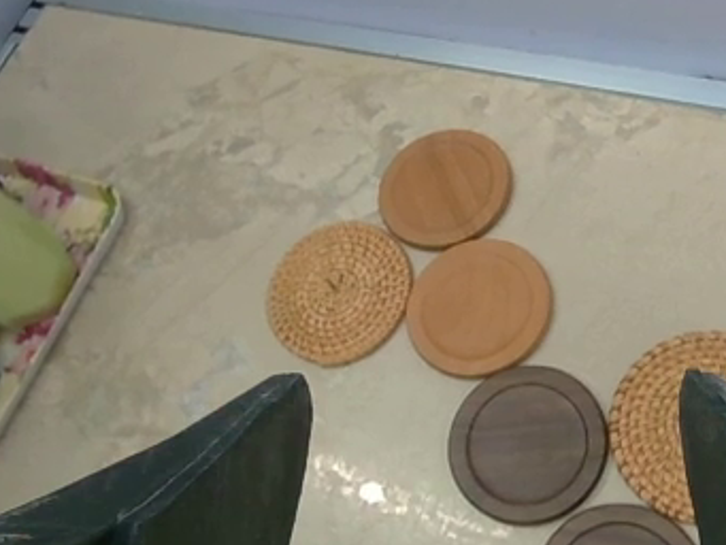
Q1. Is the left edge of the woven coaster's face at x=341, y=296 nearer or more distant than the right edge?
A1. more distant

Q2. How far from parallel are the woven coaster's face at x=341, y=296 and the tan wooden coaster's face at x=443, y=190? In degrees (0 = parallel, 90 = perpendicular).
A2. 0°

